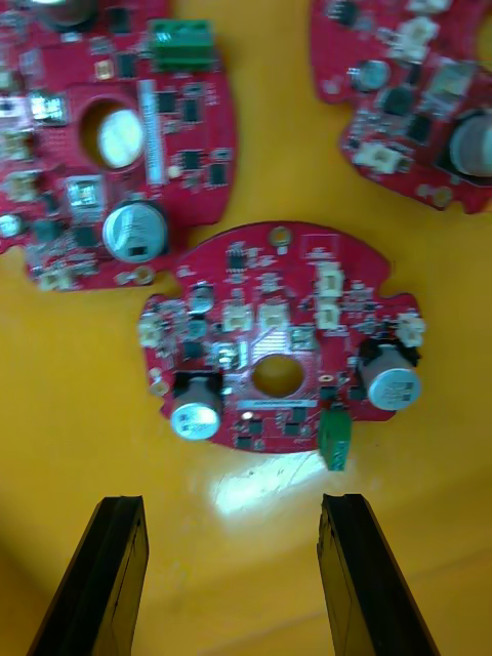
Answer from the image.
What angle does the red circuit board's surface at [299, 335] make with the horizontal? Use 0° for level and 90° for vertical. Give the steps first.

Normal (right, down, forward): x=0.00, y=0.46, z=-0.89
Up: x=-0.01, y=0.35, z=-0.94
Result: 7°

